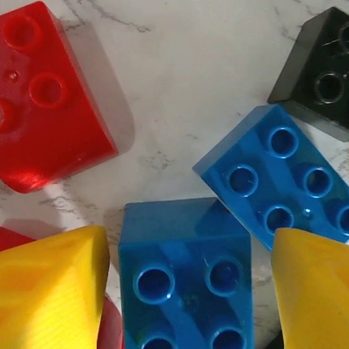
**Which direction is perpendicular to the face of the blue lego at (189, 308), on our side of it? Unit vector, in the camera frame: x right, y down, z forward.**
(0.07, 0.16, -0.98)

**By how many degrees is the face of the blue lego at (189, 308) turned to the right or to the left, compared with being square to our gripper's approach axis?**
Right by 8 degrees

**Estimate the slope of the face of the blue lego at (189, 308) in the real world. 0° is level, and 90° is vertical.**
2 degrees

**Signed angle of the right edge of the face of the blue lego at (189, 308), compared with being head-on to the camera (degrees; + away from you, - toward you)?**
7

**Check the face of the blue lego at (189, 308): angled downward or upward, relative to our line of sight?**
Down

